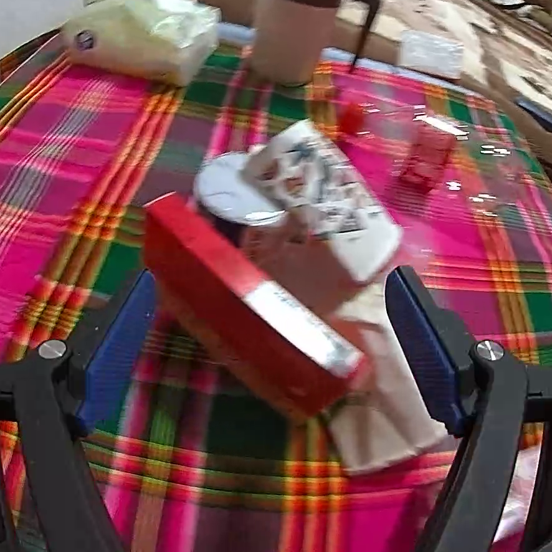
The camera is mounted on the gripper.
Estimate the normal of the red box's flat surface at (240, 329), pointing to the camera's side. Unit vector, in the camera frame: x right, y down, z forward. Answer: x=-0.57, y=0.48, z=-0.67
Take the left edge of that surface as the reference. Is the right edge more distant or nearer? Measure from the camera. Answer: Nearer.
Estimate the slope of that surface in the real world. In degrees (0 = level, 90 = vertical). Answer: 79°.
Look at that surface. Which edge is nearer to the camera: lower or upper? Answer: Upper.
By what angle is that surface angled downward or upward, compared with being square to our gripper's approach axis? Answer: 6° down.
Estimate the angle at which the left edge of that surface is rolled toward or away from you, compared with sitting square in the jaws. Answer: 37° away.
